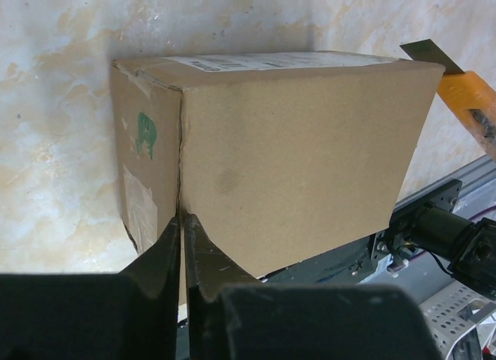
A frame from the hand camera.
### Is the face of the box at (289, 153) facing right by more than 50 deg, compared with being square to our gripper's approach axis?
no

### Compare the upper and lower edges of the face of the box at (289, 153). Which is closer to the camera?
the upper edge

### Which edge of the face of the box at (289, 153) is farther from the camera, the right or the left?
the right edge

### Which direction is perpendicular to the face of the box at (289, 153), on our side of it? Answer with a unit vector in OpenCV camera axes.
x=0.58, y=0.40, z=-0.71

